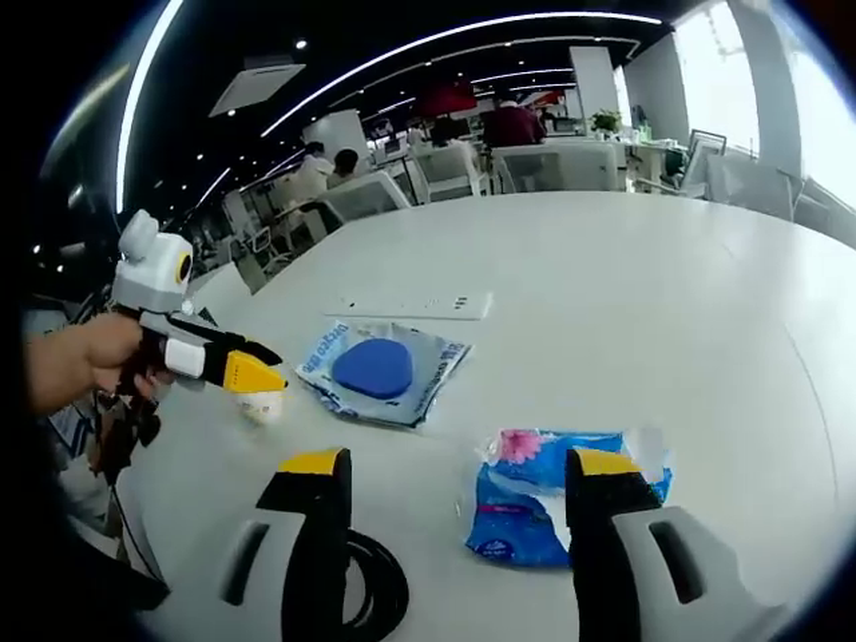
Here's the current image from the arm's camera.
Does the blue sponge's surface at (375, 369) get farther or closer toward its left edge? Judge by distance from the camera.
Farther.
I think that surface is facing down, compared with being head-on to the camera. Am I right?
No.
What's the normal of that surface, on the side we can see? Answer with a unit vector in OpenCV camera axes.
[-0.28, -0.73, -0.62]
